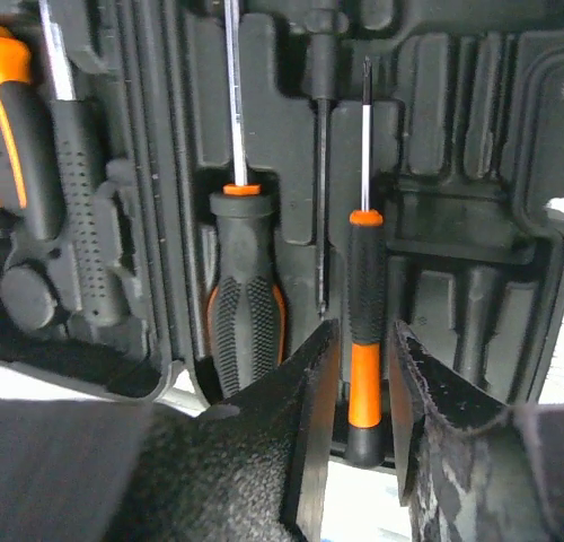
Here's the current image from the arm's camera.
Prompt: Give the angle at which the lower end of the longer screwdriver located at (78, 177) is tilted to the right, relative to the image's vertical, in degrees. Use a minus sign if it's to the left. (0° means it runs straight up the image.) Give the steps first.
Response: Ends: lower (101, 327); upper (51, 1)
Result: 9

